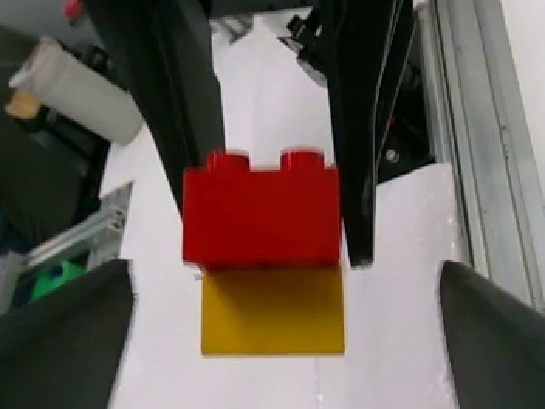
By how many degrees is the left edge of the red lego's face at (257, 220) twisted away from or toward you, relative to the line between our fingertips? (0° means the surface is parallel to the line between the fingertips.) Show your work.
Normal (right, down, forward): x=-0.13, y=-0.29, z=-0.95
Line between the fingertips: x=1.00, y=0.00, z=-0.07
Result: 4° away from me
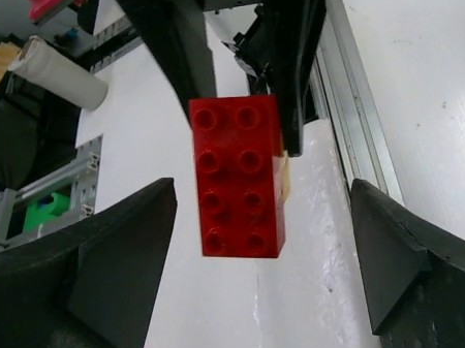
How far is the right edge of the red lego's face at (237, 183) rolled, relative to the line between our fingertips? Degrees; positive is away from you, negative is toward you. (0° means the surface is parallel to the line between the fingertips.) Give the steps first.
Normal (right, down, forward): x=-0.24, y=0.16, z=-0.96
Line between the fingertips: x=0.99, y=0.01, z=-0.12
Result: -7
